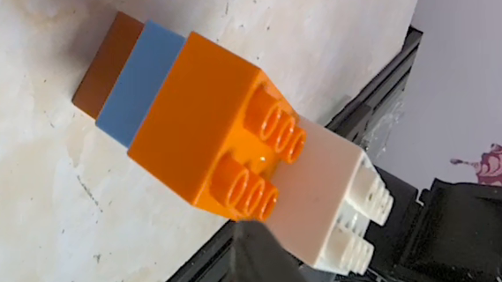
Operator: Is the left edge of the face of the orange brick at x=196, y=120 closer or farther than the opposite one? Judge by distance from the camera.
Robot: farther
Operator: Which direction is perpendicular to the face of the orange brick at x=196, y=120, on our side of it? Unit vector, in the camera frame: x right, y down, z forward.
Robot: x=-0.19, y=-0.15, z=-0.97
